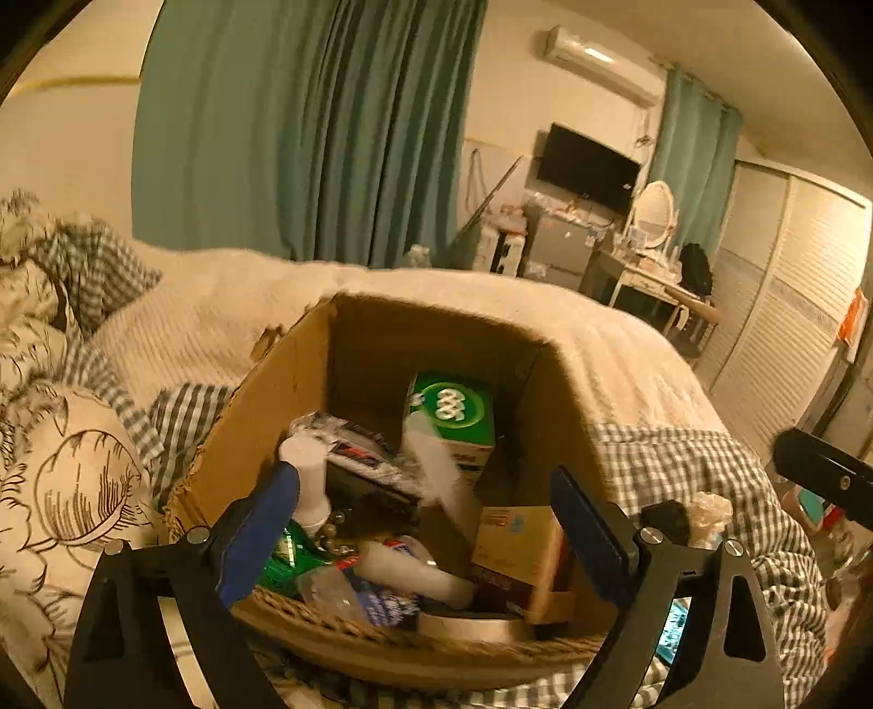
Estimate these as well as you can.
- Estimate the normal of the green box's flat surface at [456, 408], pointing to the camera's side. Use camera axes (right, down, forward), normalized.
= [0.18, -0.79, -0.59]
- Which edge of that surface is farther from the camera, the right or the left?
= Right
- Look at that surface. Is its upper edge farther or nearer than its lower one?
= Farther
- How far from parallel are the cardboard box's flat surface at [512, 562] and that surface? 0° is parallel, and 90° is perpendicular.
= 76°
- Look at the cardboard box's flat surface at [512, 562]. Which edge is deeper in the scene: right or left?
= Left
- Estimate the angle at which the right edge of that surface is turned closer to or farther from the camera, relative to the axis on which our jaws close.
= Closer by 68°
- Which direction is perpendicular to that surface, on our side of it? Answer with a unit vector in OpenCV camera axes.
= [-0.91, -0.31, -0.27]
